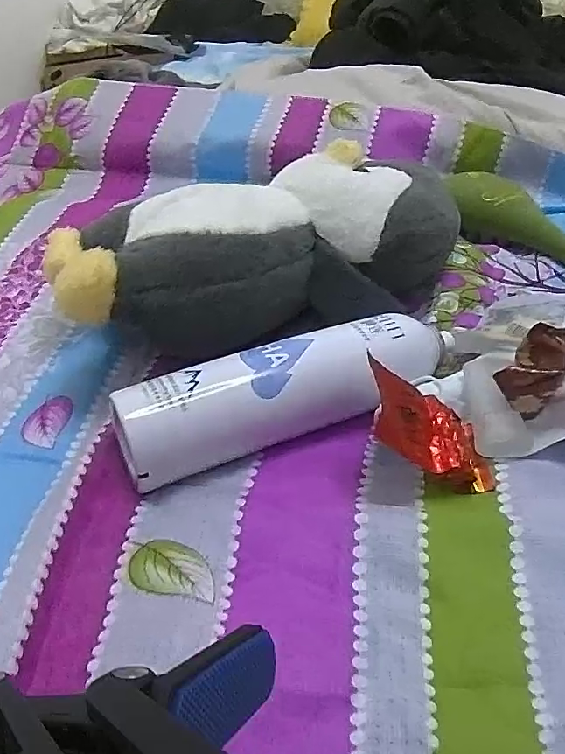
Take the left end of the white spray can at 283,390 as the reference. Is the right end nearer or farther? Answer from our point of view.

Farther.

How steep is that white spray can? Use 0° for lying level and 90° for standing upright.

1 degree.

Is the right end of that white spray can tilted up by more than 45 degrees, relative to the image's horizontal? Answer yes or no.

No.

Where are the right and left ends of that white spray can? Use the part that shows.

448,331 and 123,455

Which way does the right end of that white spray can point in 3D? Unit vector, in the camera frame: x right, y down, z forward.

[0.88, -0.31, 0.36]

